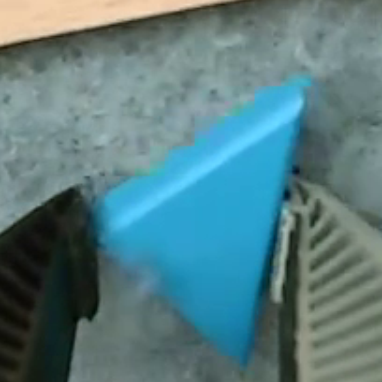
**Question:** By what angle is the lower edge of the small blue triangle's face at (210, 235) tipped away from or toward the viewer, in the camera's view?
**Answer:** Away from the viewer by 37°

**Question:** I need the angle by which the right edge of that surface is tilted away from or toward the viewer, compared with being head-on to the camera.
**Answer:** Toward the viewer by 1°

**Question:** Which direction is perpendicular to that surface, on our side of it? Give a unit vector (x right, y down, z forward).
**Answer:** x=-0.03, y=0.56, z=-0.83

